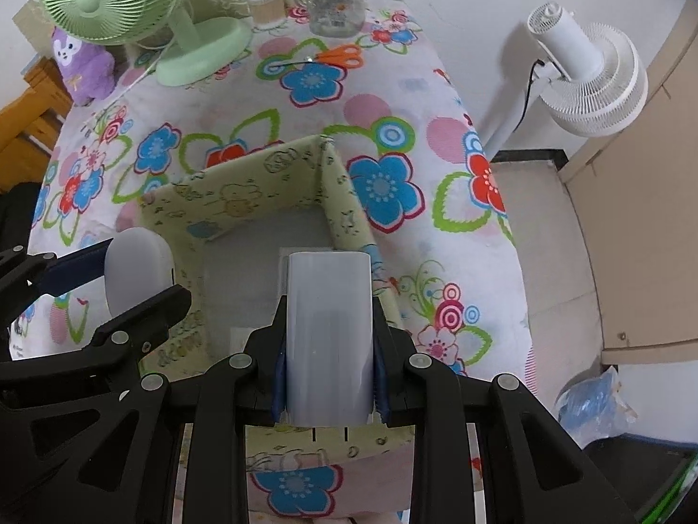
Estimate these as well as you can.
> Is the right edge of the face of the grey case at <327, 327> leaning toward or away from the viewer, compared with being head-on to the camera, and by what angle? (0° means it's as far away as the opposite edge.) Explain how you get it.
Normal (right, down, forward): [-0.02, -0.29, -0.96]
Result: toward by 5°
